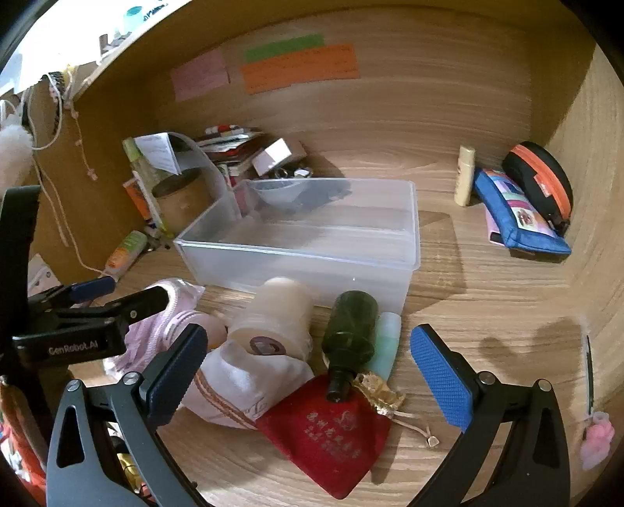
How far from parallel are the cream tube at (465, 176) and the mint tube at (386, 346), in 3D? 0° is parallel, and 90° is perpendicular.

89°

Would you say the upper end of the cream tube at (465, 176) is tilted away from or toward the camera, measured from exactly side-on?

toward

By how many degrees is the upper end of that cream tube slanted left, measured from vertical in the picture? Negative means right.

-6

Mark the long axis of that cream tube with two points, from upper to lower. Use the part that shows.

(467, 146) and (460, 206)

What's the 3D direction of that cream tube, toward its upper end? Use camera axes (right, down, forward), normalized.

(-0.17, -0.77, -0.62)

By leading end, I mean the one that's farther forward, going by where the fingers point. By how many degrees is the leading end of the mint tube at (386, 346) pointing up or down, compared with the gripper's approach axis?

up by 31°

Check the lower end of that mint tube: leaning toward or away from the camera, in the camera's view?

toward

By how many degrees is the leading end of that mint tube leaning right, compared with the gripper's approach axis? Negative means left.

22

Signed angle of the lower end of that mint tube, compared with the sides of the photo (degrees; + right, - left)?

-11

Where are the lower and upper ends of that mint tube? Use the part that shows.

(379, 379) and (391, 312)

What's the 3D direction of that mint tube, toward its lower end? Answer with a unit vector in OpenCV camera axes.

(-0.32, 0.65, -0.69)

